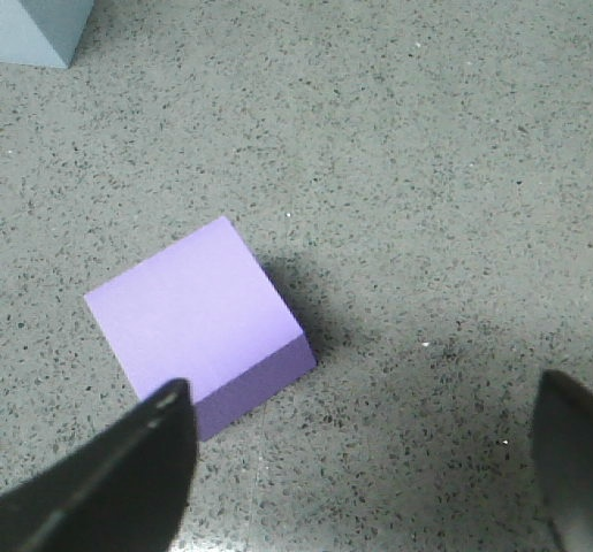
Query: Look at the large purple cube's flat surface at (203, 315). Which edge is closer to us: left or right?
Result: The right edge.
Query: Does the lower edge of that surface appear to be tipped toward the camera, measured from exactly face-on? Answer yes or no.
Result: Yes.
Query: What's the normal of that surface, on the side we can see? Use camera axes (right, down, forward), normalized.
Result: [-0.10, -0.34, -0.94]
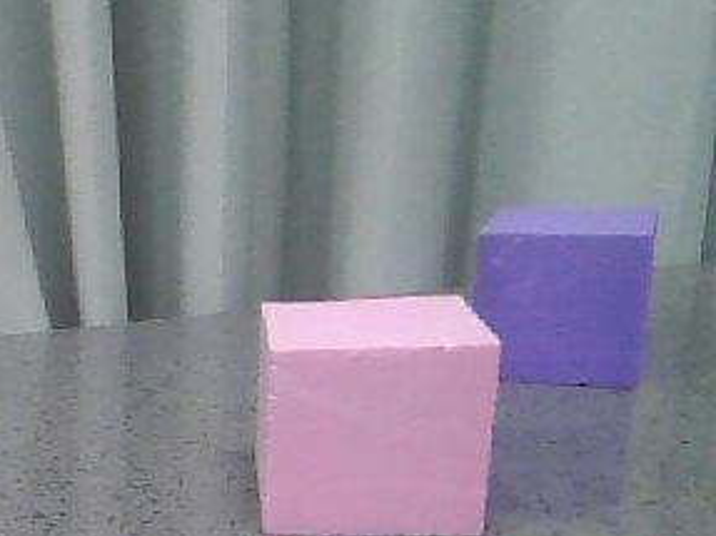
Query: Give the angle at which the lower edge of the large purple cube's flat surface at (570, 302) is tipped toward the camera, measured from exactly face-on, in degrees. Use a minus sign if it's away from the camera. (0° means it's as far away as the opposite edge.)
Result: -13
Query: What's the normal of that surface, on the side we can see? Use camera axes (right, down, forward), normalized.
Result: [-0.23, 0.20, -0.95]
